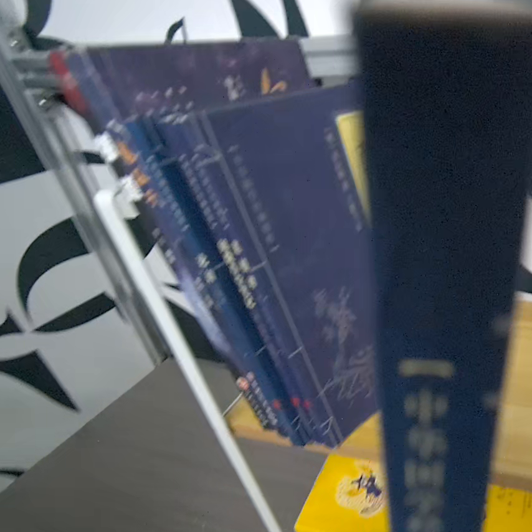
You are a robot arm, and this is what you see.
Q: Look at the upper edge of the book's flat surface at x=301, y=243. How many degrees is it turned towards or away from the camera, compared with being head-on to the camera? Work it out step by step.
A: Normal (right, down, forward): (0.47, 0.01, -0.88)
Result: away by 2°
